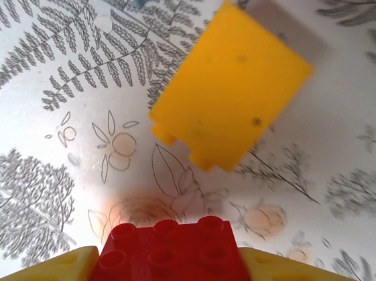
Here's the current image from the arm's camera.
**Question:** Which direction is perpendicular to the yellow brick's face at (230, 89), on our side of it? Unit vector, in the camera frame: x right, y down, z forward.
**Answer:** [0.01, 0.21, -0.98]

